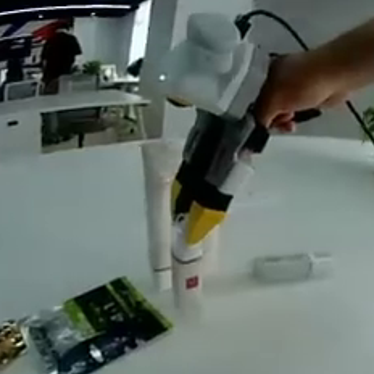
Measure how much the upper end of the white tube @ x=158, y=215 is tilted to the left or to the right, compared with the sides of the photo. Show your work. Ends: upper x=159, y=141; lower x=161, y=289
Result: To the left by 1 degree
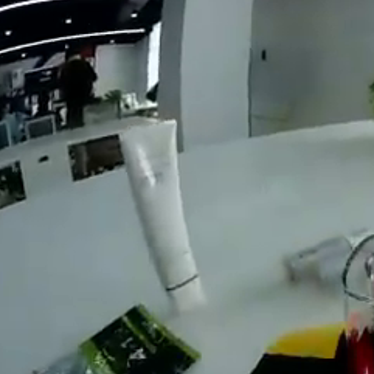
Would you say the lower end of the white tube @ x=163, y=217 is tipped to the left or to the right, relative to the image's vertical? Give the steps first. Ends: lower x=190, y=308; upper x=149, y=124
Result: To the right
